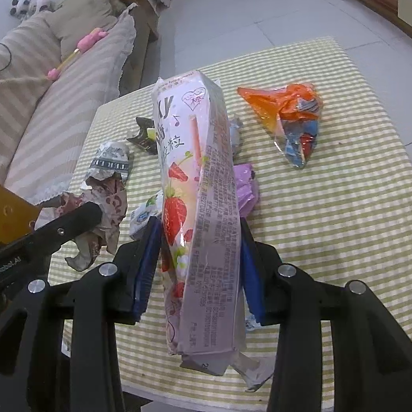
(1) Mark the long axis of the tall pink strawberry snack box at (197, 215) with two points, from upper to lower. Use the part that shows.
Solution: (186, 71) and (209, 357)
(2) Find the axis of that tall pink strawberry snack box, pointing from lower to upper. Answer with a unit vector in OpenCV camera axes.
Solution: [-0.09, -0.95, 0.31]
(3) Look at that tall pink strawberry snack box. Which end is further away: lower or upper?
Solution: The upper end.
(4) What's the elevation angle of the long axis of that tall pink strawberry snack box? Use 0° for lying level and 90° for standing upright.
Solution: 7 deg.
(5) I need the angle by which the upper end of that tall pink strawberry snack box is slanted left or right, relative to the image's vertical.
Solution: 4 deg left.
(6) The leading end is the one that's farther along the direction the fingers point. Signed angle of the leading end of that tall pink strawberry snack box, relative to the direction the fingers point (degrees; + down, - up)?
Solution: -47
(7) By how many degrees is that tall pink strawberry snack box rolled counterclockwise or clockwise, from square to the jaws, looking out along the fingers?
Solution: 6 deg counterclockwise.
